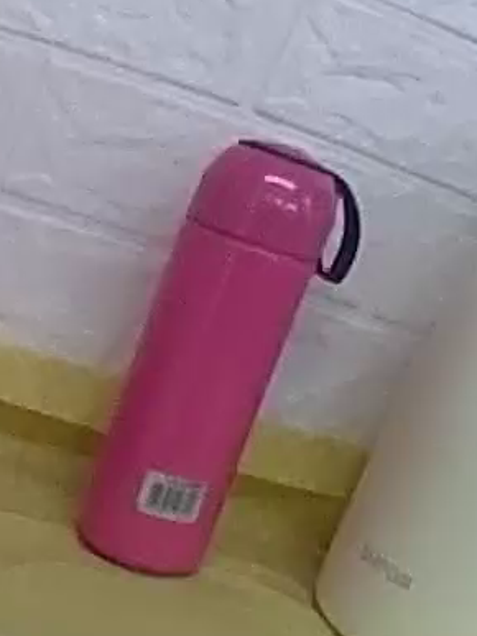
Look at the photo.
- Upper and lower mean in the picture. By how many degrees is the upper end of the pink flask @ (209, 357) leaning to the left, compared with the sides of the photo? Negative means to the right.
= -20
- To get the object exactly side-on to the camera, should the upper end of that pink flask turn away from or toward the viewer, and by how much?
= turn it 8 degrees away from the viewer
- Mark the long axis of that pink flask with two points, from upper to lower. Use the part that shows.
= (289, 149) and (136, 569)
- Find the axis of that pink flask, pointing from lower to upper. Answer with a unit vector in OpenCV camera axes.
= x=0.33, y=-0.94, z=-0.09
